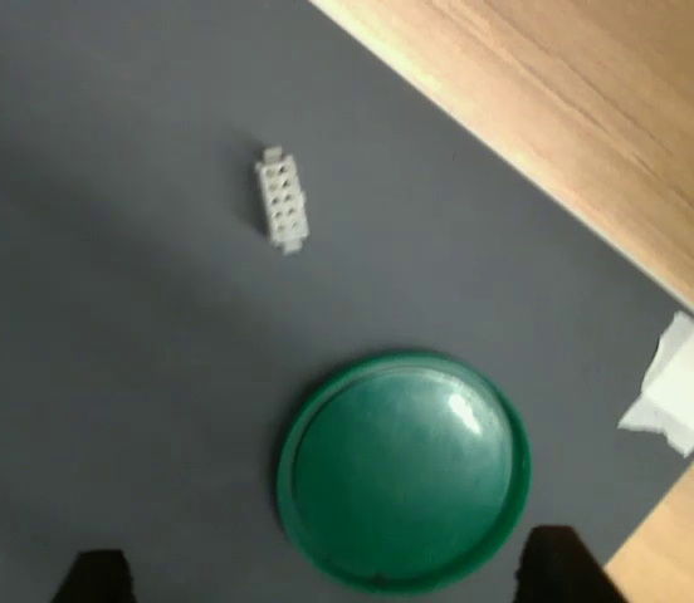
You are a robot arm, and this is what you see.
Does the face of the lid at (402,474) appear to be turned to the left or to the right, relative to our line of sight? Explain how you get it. Normal (right, down, forward): x=0.16, y=0.20, z=-0.97
Result: to the right
